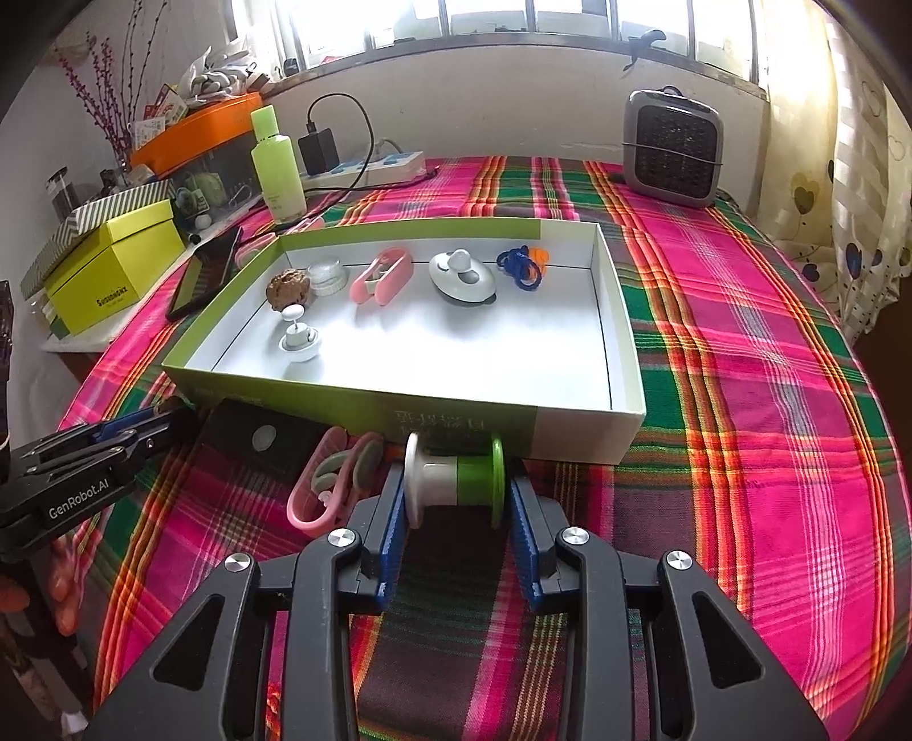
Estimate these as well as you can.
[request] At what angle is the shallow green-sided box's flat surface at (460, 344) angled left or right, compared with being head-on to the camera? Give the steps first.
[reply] Normal (right, down, forward): [-0.11, -0.66, -0.75]
Result: left by 8 degrees
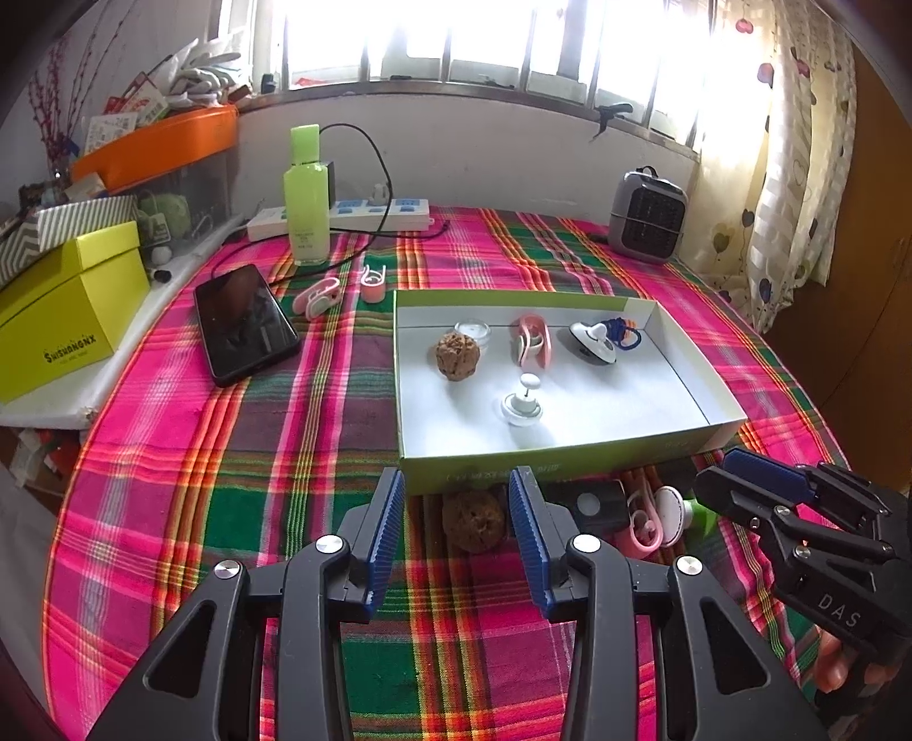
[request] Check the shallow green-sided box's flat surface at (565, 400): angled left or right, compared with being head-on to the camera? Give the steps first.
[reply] Normal (right, down, forward): [0.09, -0.72, -0.69]
Result: right
